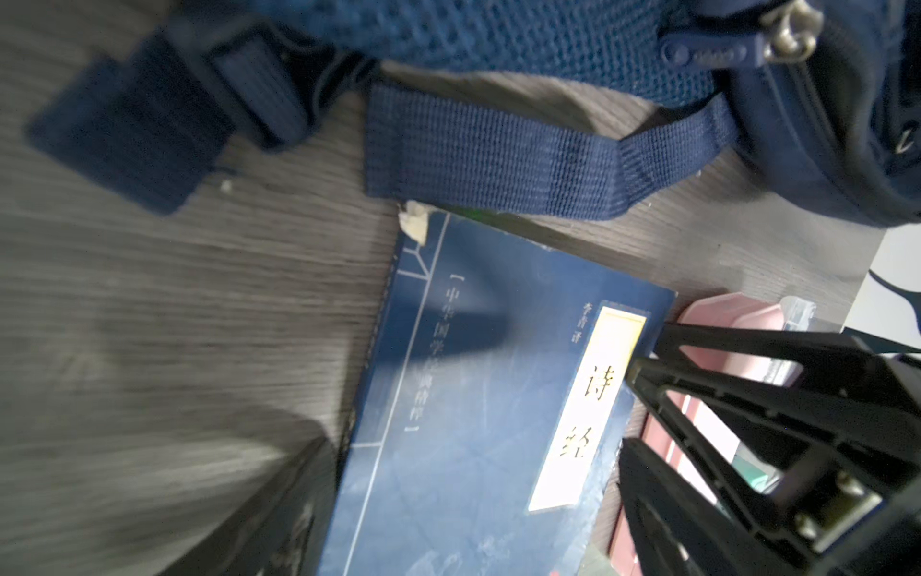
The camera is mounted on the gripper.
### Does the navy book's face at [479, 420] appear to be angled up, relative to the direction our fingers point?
yes

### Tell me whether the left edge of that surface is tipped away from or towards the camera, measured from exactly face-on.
towards

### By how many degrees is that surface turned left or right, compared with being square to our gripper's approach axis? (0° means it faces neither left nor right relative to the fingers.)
right by 27°

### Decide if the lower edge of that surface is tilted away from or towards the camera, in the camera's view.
away

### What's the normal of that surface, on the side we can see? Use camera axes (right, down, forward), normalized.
[0.43, 0.27, -0.86]

